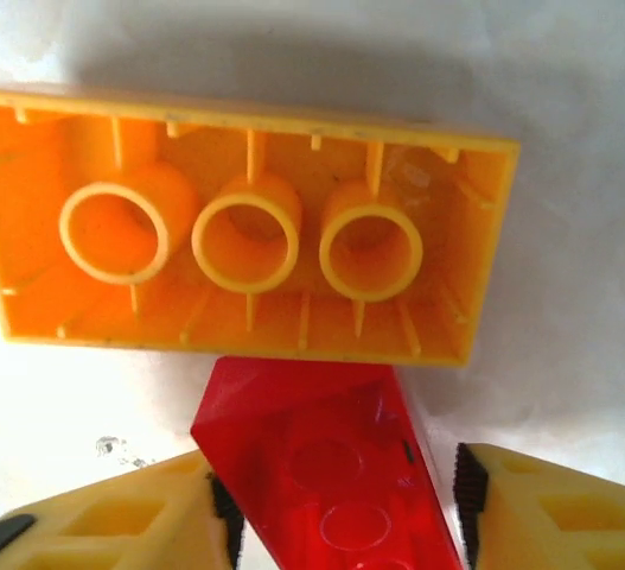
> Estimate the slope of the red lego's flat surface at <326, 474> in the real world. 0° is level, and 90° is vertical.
3°.
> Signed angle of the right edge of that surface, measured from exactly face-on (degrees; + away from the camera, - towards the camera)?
5
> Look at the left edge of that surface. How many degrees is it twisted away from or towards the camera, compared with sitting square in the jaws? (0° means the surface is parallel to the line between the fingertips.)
5° towards the camera.
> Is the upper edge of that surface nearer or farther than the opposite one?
Nearer.
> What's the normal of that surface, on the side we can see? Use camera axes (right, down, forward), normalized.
(0.02, 0.38, -0.92)
